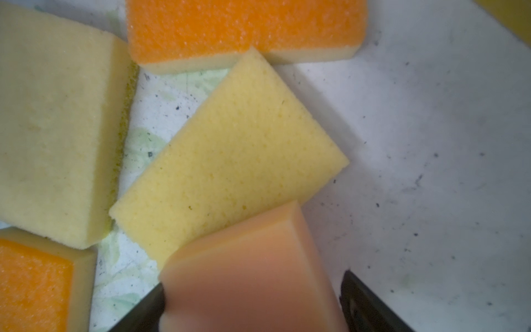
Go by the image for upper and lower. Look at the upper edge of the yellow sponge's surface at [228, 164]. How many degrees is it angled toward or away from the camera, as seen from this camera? toward by 4 degrees
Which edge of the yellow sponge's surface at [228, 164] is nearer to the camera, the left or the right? right
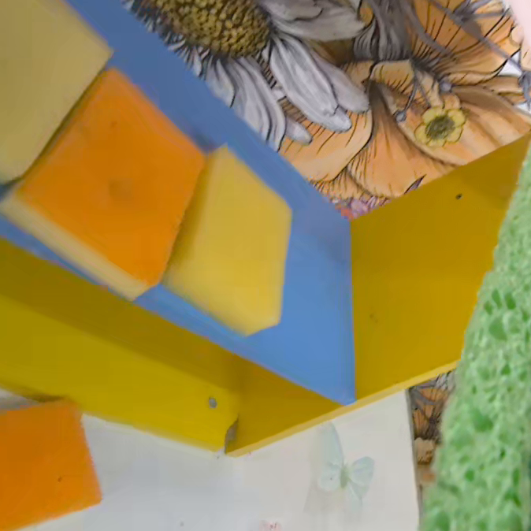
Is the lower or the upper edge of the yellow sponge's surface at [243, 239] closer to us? lower
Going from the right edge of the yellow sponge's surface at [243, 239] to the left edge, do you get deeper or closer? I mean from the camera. closer
